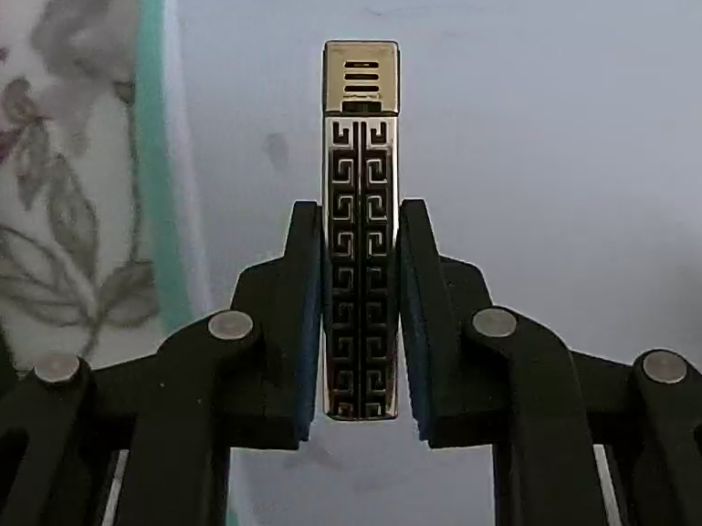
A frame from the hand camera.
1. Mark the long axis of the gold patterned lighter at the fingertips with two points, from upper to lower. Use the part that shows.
(361, 41) and (359, 420)
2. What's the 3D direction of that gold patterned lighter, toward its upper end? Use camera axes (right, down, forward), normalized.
[0.01, -0.99, -0.14]
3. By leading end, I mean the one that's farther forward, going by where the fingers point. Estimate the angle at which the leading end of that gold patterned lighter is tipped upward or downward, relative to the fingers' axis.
64 degrees upward
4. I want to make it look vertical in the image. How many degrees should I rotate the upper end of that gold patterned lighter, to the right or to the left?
0 degrees
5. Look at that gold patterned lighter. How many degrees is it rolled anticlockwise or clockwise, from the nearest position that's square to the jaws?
0 degrees
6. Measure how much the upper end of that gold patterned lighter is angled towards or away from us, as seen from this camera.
6 degrees towards us
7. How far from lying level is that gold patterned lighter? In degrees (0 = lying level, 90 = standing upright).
9 degrees
